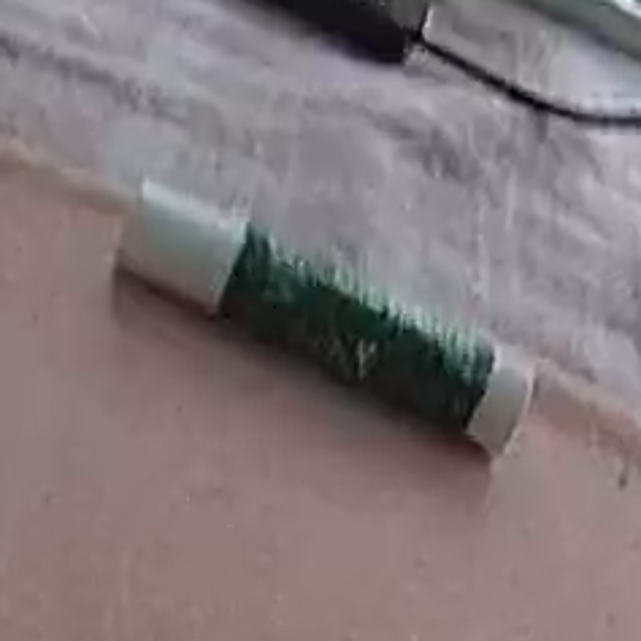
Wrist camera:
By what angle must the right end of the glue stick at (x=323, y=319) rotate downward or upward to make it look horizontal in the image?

Turn it 28° upward

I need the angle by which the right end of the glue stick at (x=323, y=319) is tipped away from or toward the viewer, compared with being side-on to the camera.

2° away from the viewer

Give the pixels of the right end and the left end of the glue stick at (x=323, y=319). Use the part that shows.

(x=515, y=427) and (x=126, y=222)

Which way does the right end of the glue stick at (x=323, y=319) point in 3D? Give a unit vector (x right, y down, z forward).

(0.90, 0.43, 0.04)

